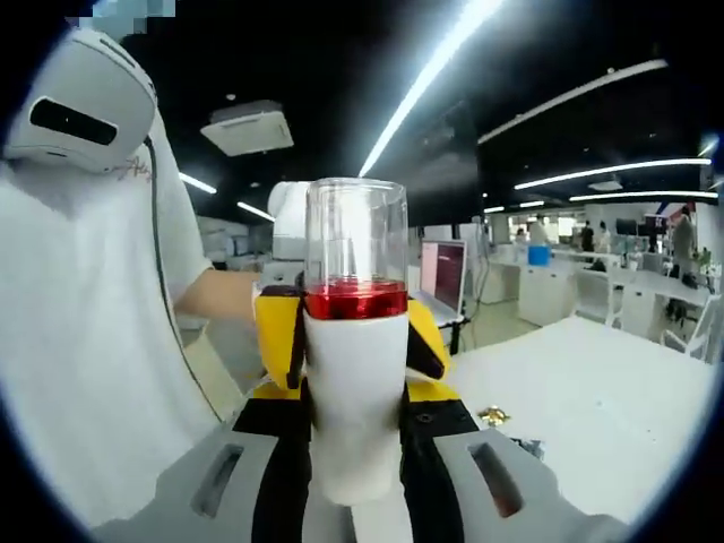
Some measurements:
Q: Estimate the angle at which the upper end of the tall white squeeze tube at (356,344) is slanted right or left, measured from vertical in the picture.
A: 1 deg right
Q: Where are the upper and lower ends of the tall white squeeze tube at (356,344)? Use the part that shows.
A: (358,179) and (354,505)
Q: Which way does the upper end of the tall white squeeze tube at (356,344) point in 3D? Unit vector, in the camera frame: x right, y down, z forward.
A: x=0.01, y=-1.00, z=-0.06
